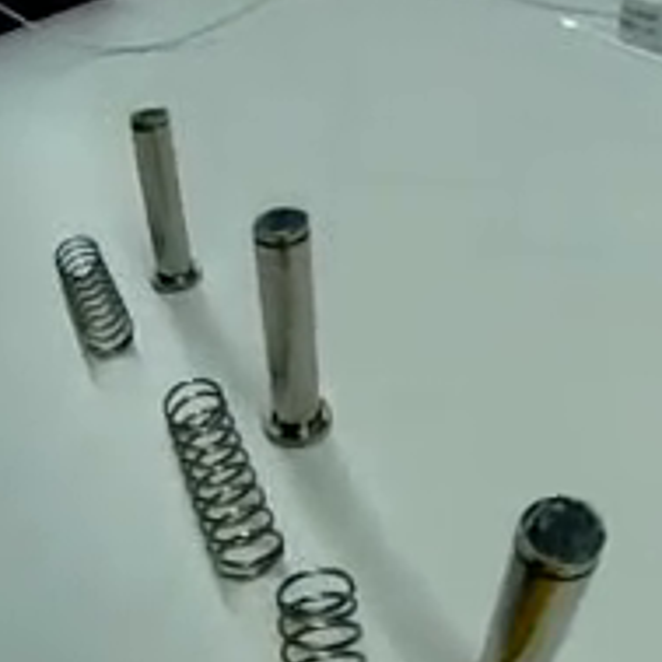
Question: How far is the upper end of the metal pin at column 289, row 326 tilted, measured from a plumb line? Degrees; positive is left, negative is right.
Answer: 0

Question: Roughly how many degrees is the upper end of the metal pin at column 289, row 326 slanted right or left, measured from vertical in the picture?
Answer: left by 5 degrees

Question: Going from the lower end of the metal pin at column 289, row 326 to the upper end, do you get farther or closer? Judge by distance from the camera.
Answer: closer

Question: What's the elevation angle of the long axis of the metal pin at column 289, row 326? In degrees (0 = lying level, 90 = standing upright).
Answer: 88 degrees

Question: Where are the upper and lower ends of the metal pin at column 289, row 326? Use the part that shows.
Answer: column 279, row 208 and column 300, row 443

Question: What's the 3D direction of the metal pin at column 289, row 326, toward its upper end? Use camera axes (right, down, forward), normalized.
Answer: (-0.03, -0.77, -0.64)

